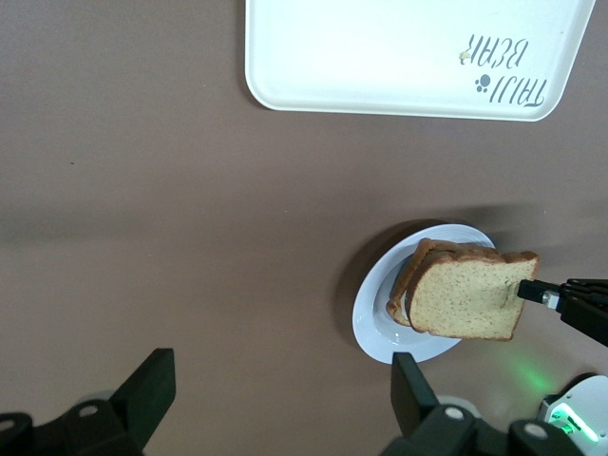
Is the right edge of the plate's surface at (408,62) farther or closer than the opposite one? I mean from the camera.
farther
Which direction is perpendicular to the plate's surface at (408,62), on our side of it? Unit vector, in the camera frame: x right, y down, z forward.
x=0.28, y=0.39, z=-0.88
